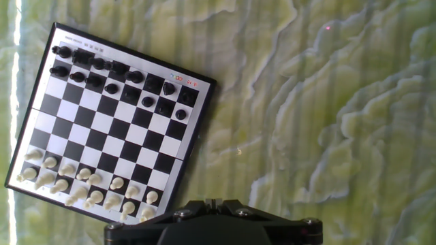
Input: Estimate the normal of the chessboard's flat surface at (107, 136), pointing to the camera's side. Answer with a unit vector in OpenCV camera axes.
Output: [0.00, 0.09, -1.00]
